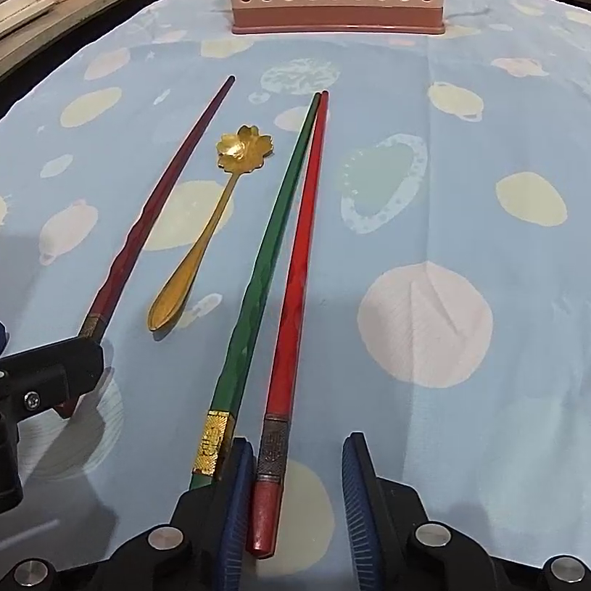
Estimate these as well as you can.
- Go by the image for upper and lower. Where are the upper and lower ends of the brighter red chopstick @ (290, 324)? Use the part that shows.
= (325, 92) and (257, 557)
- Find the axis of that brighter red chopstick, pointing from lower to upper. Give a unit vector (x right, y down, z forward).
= x=0.11, y=-0.78, z=0.62
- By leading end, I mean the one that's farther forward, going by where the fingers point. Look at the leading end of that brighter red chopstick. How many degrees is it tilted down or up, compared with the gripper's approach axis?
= 43 deg up
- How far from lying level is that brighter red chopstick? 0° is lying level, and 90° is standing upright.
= 1 deg
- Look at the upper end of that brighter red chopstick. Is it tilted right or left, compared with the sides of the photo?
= right
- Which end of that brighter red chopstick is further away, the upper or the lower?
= upper
